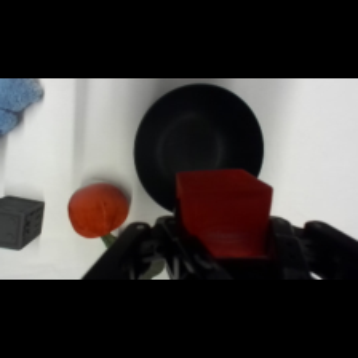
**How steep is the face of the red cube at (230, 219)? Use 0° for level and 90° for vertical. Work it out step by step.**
Normal (right, down, forward): (0.06, 0.23, -0.97)
Up: (0.10, 0.13, -0.99)
Result: 6°

